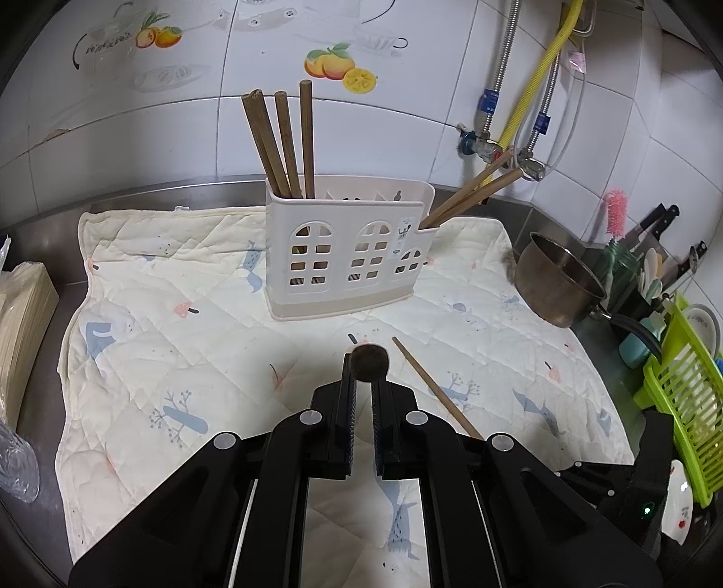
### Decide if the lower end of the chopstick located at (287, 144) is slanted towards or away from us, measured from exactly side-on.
Away

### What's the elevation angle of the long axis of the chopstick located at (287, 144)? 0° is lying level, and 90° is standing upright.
62 degrees

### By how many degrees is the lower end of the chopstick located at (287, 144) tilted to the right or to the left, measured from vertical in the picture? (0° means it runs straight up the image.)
Right by 9 degrees

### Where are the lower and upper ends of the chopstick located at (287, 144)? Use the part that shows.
(297, 198) and (280, 91)

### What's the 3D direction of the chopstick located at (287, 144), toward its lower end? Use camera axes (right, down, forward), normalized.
(-0.07, 0.37, 0.93)

